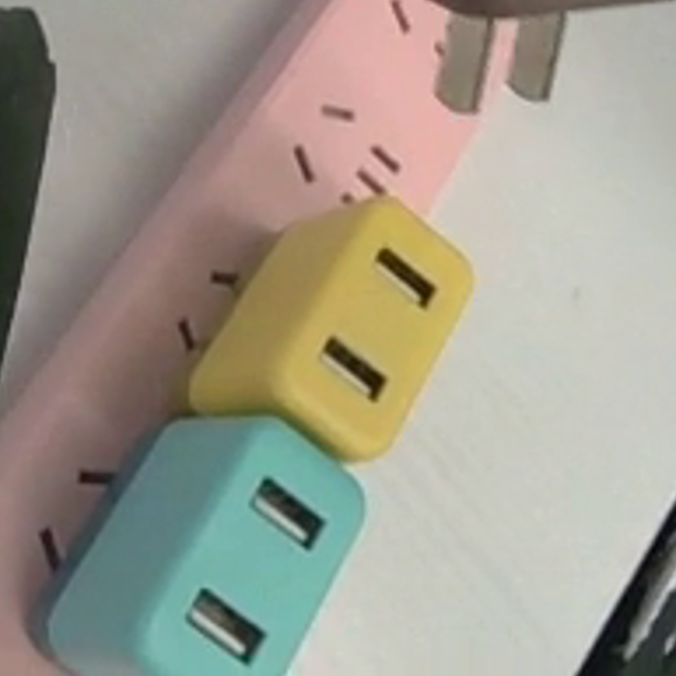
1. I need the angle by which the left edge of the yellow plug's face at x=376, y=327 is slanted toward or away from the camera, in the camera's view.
Toward the camera by 30 degrees.
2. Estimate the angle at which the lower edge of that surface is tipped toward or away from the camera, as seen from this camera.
Toward the camera by 8 degrees.
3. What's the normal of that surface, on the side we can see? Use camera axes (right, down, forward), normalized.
x=0.48, y=-0.11, z=-0.87
